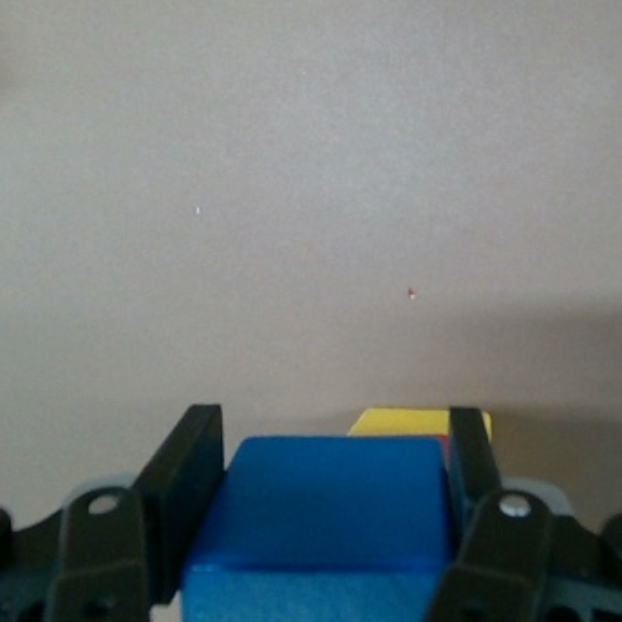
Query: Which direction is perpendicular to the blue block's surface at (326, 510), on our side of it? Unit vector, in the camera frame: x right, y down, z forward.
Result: x=-0.02, y=-0.96, z=-0.29
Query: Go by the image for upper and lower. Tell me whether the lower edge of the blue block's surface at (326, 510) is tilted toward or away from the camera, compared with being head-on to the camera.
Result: Toward the camera.
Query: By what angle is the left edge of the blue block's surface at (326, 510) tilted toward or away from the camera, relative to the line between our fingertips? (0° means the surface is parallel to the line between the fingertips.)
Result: 1° toward the camera.
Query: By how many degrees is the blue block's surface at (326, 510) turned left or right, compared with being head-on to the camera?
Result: 3° left.
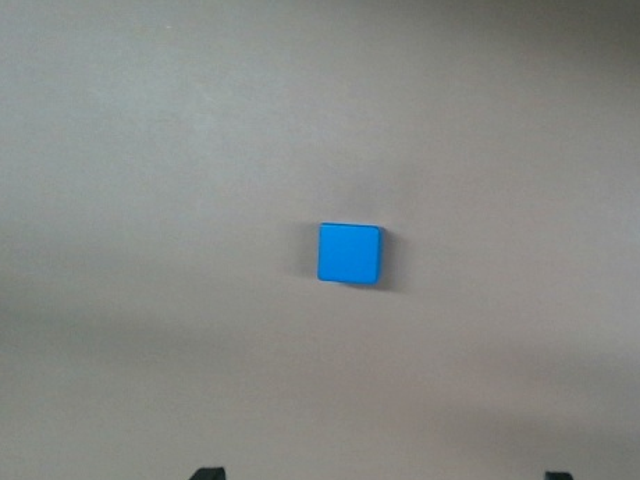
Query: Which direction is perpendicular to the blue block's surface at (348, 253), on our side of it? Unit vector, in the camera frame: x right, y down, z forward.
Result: x=-0.11, y=0.09, z=-0.99
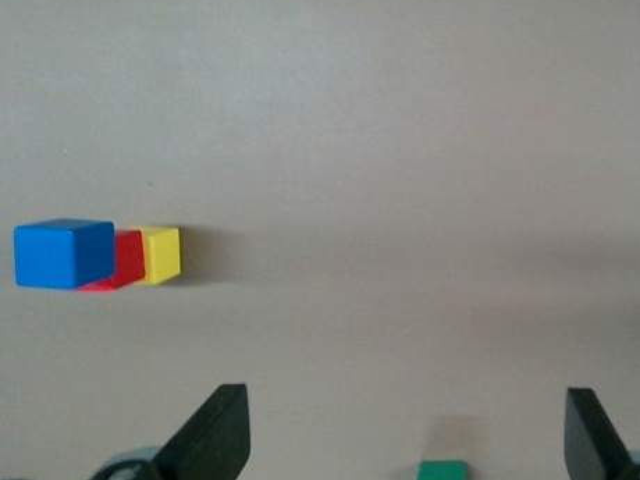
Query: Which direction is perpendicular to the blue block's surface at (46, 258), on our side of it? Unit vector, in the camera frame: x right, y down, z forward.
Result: x=-0.26, y=0.18, z=-0.95
